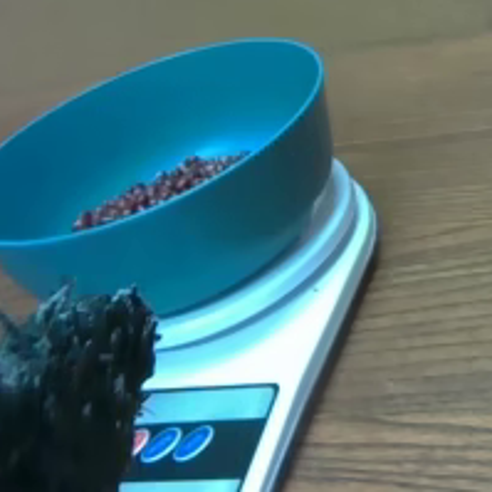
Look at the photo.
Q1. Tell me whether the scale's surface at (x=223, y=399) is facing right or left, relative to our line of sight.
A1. left

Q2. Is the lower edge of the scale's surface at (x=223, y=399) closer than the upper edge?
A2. yep

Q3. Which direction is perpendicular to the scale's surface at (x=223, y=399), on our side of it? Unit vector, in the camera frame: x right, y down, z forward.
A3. x=-0.40, y=-0.68, z=-0.61

